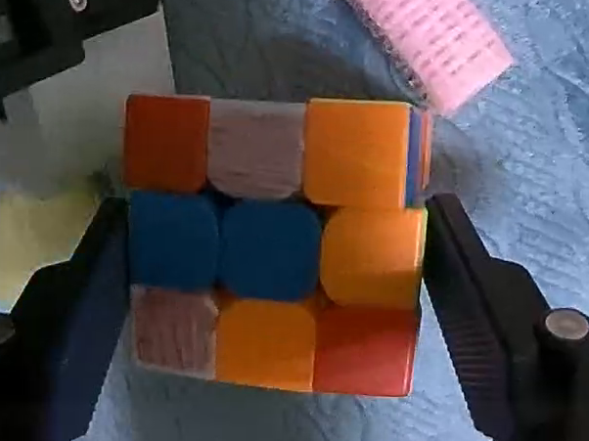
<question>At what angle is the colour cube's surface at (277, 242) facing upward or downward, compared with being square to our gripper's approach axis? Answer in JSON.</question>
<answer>{"direction": "up", "degrees": 22}</answer>
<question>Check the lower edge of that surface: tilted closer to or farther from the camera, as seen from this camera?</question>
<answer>Farther</answer>
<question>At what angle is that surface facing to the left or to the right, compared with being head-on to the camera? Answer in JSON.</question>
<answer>{"direction": "left", "degrees": 11}</answer>
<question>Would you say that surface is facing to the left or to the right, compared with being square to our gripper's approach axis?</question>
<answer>Left</answer>
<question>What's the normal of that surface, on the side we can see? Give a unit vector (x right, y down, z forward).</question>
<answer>[-0.16, 0.15, -0.98]</answer>
